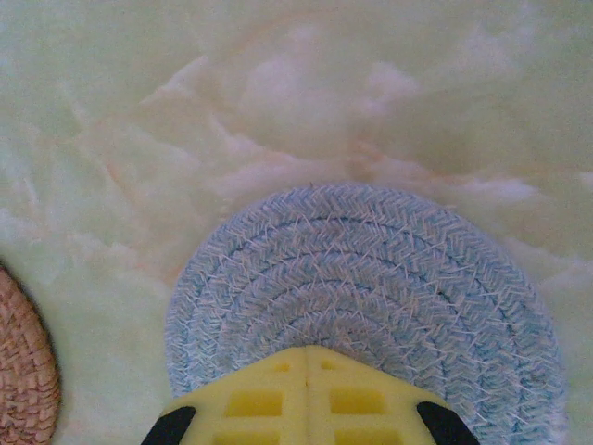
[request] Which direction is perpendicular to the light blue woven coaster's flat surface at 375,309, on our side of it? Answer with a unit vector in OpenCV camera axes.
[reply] [-0.23, 0.19, -0.96]
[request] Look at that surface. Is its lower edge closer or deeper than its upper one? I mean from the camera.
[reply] deeper
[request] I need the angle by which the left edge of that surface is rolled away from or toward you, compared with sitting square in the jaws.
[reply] away by 12°
